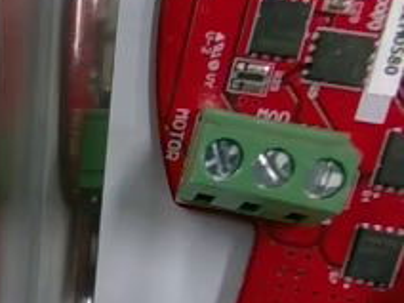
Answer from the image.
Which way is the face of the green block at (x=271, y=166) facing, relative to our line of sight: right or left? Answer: Right.
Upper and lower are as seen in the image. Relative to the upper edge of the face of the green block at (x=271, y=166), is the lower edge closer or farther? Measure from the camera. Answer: Closer.
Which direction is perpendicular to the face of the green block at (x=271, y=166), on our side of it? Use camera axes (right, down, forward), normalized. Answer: [0.30, -0.23, -0.93]
